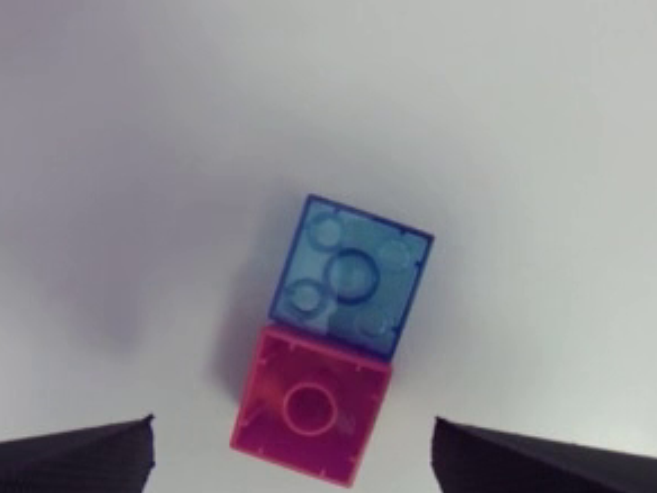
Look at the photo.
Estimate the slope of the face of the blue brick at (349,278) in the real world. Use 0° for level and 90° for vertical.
1 degree
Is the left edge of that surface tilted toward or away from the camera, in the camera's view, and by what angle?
away by 4 degrees
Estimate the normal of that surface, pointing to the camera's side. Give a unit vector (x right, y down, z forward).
(-0.11, -0.05, -0.99)
